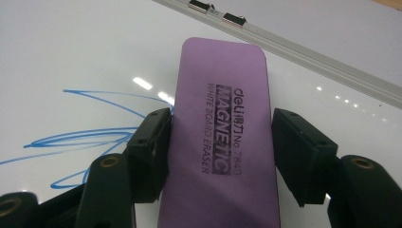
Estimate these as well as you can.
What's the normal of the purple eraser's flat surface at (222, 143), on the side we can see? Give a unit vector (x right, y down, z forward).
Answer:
(0.03, -0.38, -0.92)
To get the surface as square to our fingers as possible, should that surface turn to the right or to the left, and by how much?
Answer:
turn it to the left by 1 degree
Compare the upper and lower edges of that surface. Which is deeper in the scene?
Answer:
the upper edge
